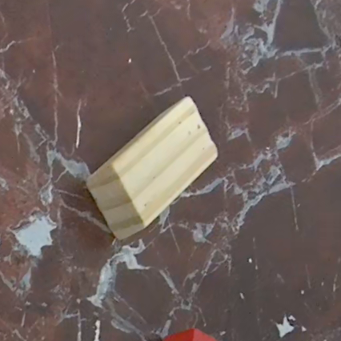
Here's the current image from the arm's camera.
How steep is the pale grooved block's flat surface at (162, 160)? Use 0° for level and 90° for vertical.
0 degrees
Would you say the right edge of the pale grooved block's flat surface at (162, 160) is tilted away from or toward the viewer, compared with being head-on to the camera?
away from the viewer
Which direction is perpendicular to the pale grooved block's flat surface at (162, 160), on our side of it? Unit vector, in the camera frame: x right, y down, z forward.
(0.75, -0.37, -0.54)
